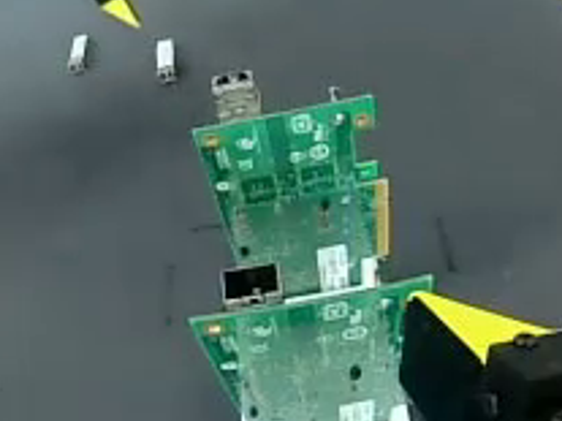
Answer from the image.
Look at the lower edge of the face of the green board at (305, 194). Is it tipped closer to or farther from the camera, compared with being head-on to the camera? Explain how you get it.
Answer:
Normal (right, down, forward): (0.11, 0.75, -0.66)
Result: farther
